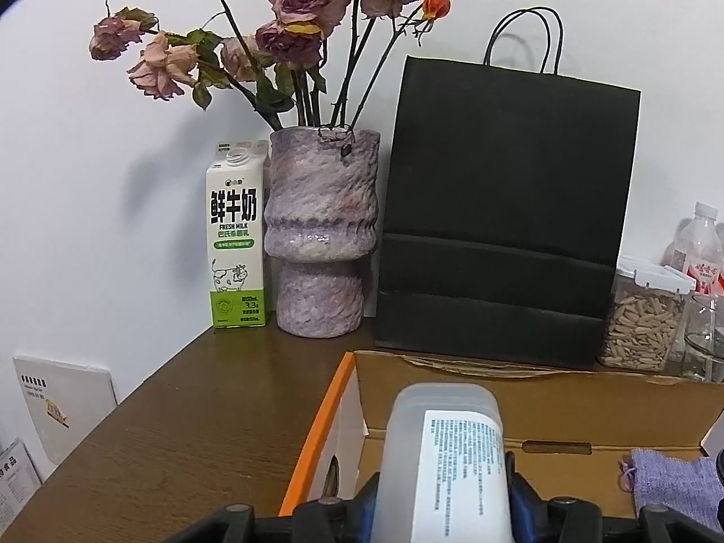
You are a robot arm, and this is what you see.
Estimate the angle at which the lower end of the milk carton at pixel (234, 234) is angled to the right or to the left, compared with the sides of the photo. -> 0°
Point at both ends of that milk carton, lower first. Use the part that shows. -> (238, 327) and (238, 141)
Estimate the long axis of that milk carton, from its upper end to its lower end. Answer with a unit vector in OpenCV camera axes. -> (-0.04, 0.98, 0.21)
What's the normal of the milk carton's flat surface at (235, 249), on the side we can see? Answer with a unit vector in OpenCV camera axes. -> (0.04, 0.22, -0.98)
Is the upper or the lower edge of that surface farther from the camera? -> lower
